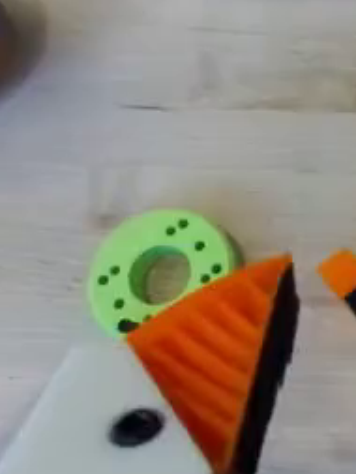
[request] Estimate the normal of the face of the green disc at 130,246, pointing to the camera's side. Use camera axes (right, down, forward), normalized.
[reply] [-0.38, -0.33, -0.87]
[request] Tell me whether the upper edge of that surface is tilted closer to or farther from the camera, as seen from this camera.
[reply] farther from the camera
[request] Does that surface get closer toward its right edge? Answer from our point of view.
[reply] yes
